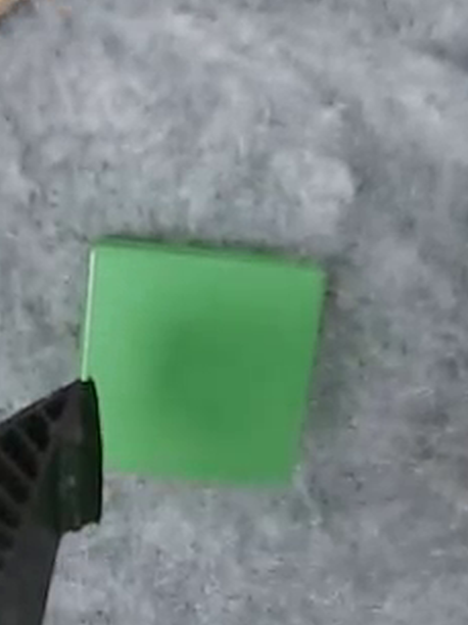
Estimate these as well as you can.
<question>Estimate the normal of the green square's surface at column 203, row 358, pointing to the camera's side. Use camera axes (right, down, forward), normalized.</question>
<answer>[0.10, 0.24, -0.97]</answer>
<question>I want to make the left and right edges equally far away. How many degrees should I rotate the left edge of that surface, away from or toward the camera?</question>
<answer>turn it 4° away from the camera</answer>
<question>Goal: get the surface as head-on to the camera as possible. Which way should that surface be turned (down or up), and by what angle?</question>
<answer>turn it 16° up</answer>
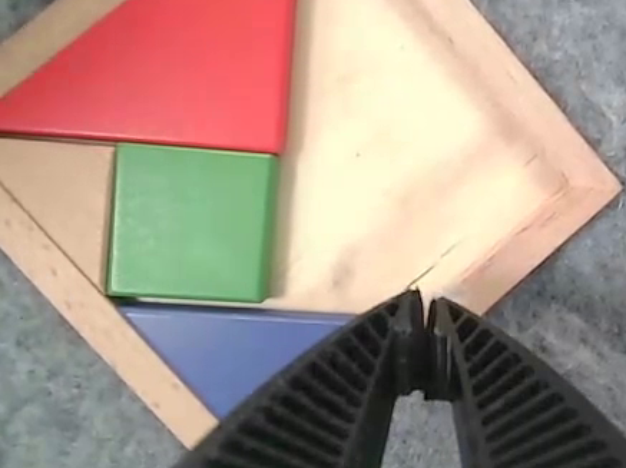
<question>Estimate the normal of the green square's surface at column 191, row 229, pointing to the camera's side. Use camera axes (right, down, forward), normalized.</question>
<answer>[-0.11, 0.03, -0.99]</answer>
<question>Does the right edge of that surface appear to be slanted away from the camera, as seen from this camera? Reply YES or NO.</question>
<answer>NO</answer>
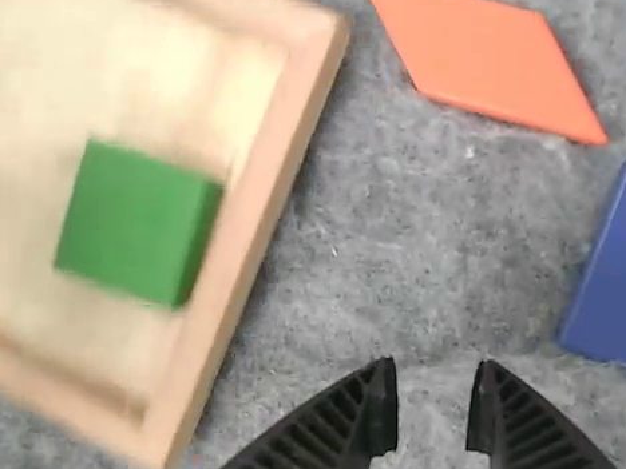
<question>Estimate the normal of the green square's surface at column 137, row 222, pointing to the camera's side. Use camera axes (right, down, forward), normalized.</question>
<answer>[-0.34, -0.02, -0.94]</answer>
